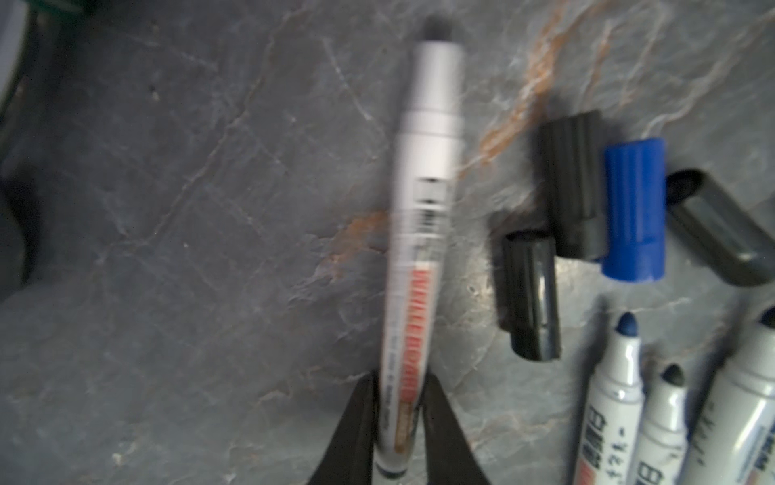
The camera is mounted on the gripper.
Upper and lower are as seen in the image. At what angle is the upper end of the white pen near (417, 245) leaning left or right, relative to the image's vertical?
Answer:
right by 7°
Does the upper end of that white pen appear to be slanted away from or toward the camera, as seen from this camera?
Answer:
toward
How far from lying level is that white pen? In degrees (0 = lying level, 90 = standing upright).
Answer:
6°
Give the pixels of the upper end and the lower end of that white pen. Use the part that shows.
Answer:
(444, 18) and (390, 477)
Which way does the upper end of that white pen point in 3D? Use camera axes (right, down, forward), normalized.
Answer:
(0.10, -0.98, -0.18)
